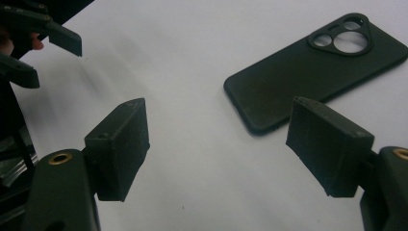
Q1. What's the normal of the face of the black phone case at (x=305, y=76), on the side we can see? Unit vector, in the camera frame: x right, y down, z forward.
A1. [-0.29, -0.45, -0.85]

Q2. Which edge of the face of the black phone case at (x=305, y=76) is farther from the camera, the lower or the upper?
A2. upper

